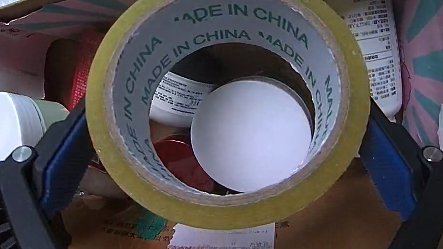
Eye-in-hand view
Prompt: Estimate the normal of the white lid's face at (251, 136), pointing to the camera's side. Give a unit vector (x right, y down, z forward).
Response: x=-0.27, y=0.26, z=-0.93

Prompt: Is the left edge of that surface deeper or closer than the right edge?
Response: deeper

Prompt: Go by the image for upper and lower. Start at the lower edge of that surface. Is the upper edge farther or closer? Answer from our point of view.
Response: closer

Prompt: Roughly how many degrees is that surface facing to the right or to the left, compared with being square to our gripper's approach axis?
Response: left by 16°

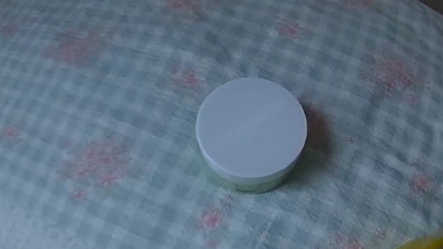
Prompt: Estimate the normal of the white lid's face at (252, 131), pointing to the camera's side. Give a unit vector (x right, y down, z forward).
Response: x=-0.05, y=-0.41, z=-0.91

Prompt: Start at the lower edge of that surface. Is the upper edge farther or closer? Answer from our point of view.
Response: farther

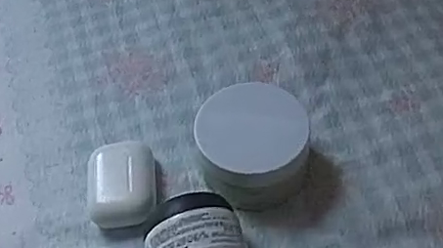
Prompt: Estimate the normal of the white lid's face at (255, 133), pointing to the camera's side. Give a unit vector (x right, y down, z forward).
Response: x=-0.09, y=-0.59, z=-0.80

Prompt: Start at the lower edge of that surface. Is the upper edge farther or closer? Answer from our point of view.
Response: farther

